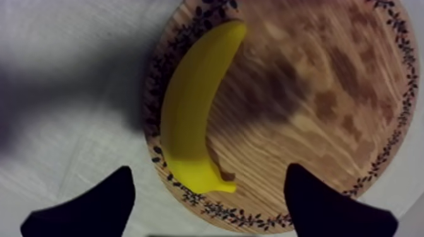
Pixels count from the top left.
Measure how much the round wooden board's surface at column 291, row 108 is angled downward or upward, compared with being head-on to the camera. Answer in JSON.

{"direction": "down", "degrees": 22}

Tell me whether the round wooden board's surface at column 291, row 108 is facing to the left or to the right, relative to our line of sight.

right

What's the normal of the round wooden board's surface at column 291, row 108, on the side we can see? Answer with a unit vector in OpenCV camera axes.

(0.12, 0.38, -0.92)

